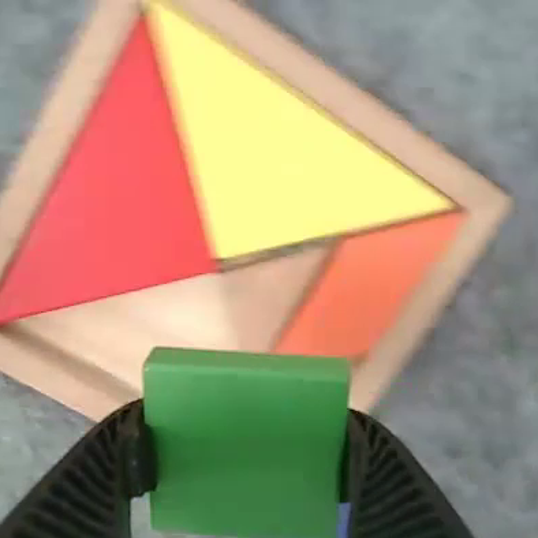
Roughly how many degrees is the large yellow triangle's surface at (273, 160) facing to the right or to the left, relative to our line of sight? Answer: to the right by 5°
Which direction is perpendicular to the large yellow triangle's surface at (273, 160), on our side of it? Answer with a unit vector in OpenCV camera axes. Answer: [0.09, 0.17, -0.98]
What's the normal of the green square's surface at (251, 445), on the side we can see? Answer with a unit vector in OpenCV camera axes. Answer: [-0.07, 0.26, -0.96]
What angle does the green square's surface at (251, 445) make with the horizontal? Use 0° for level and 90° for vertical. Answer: 10°
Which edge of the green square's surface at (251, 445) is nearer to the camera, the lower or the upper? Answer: the upper edge
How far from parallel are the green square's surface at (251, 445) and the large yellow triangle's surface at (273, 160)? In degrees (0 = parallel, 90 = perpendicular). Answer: 10°
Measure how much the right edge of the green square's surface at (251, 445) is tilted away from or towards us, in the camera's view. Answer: towards us by 7°
